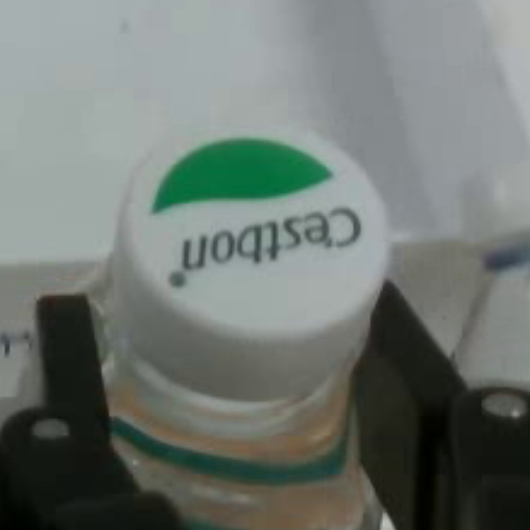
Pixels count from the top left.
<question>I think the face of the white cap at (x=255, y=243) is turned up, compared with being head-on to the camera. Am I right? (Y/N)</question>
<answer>Y</answer>
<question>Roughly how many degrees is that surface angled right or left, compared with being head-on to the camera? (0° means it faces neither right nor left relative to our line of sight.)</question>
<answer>5 deg right.</answer>
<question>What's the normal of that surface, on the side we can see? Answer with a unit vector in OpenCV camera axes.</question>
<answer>[0.07, -0.61, -0.79]</answer>
